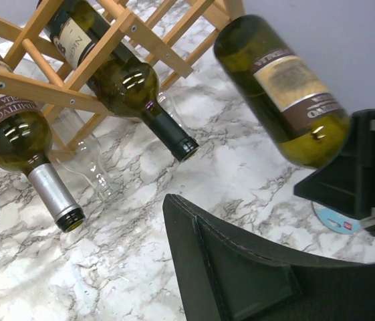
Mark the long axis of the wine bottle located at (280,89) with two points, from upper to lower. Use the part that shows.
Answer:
(230,23) and (335,160)
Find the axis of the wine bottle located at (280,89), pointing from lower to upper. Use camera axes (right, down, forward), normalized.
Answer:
[-0.42, -0.85, 0.31]
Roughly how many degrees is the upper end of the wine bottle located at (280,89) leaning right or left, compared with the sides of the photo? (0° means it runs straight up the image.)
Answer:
38° left
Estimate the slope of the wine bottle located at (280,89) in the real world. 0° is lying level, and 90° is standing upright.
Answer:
1°
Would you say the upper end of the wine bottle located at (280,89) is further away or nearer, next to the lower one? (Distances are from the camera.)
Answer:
further away
